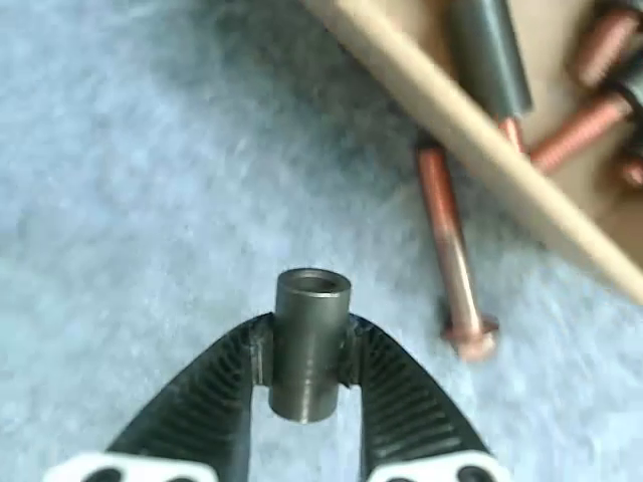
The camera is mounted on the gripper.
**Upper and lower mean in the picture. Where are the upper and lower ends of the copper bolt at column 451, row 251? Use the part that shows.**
column 427, row 146 and column 477, row 360

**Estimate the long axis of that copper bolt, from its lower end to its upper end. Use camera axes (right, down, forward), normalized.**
[-0.28, -0.93, -0.23]

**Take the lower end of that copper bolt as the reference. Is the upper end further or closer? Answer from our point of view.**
Closer

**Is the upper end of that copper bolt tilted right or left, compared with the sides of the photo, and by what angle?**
13° left

